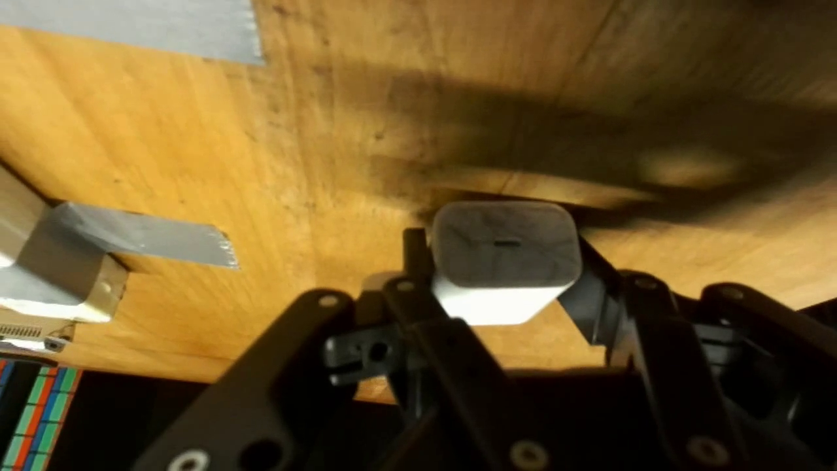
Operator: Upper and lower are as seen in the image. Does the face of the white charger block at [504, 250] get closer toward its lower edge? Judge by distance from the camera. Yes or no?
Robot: yes
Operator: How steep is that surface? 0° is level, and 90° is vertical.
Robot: 81°
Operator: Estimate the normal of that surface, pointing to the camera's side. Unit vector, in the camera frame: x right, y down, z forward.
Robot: [0.01, -0.28, -0.96]
